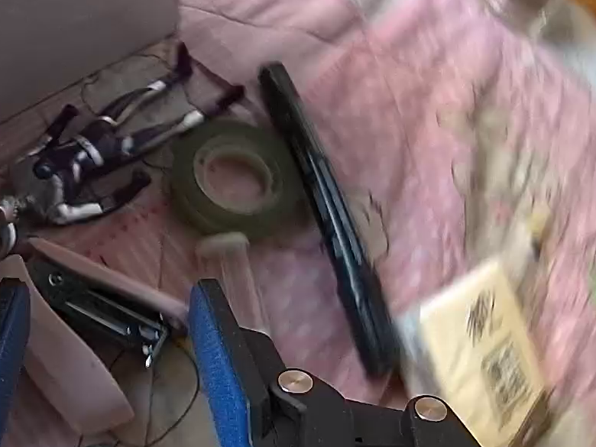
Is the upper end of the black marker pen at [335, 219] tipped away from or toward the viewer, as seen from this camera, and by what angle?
25° away from the viewer

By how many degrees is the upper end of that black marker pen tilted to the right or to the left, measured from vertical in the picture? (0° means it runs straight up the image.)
21° to the left

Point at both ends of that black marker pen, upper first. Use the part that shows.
[265, 66] and [388, 379]

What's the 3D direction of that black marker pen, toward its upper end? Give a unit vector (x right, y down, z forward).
x=-0.33, y=-0.86, z=0.39

